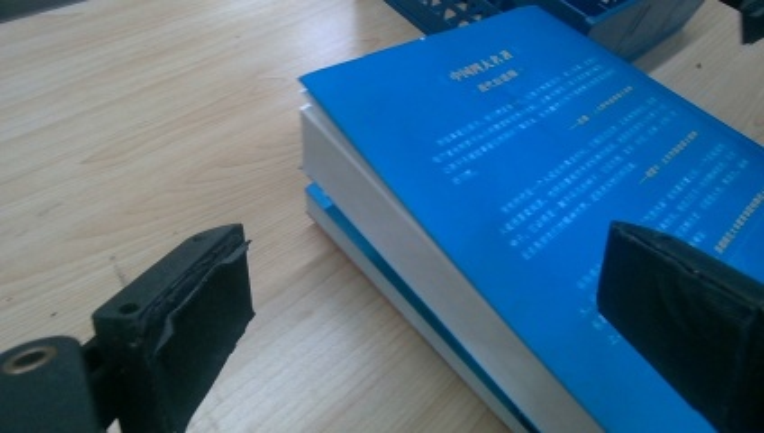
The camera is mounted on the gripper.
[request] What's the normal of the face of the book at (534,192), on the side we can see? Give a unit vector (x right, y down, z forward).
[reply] [0.12, -0.51, -0.85]
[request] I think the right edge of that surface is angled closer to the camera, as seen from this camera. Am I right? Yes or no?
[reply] No.
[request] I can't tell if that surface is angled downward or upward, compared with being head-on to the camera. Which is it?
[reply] Upward.
